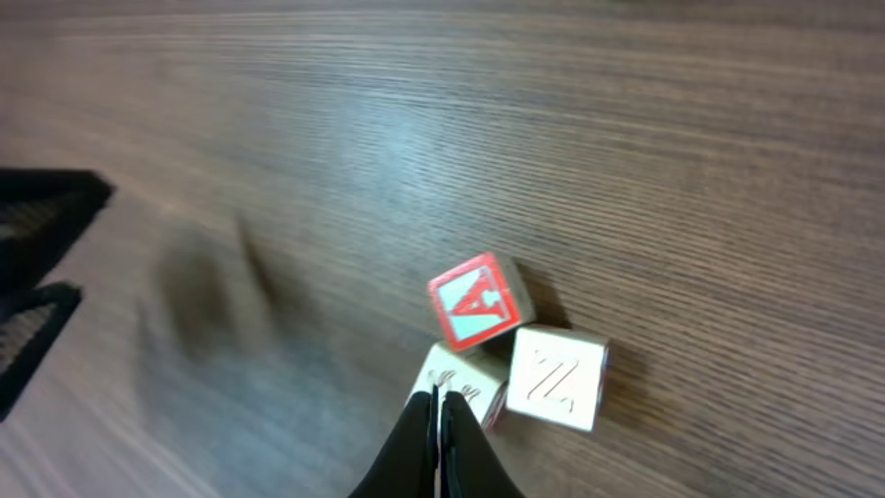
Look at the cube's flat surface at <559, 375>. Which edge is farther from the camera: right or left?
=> The left edge.
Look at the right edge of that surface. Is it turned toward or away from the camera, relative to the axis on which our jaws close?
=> Toward the camera.
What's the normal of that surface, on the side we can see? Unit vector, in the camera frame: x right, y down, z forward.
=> x=-0.40, y=-0.09, z=-0.91
